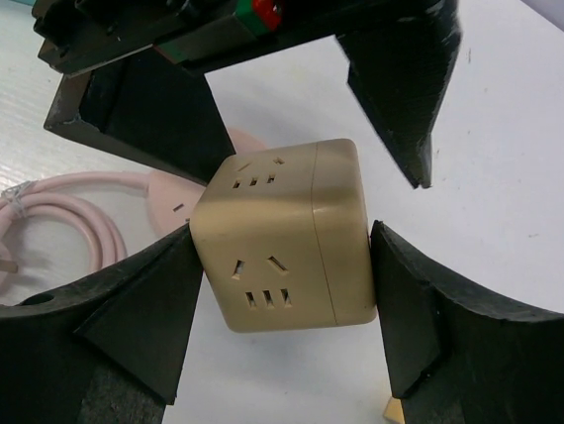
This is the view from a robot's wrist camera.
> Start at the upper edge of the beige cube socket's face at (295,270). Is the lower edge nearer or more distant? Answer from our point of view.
more distant
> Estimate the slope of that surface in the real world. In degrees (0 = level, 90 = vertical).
52°
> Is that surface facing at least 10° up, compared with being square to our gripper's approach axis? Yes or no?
yes
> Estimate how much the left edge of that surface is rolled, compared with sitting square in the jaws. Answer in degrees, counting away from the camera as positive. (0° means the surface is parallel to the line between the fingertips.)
4
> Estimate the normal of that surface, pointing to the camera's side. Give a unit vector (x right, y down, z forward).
x=-0.12, y=0.52, z=-0.85
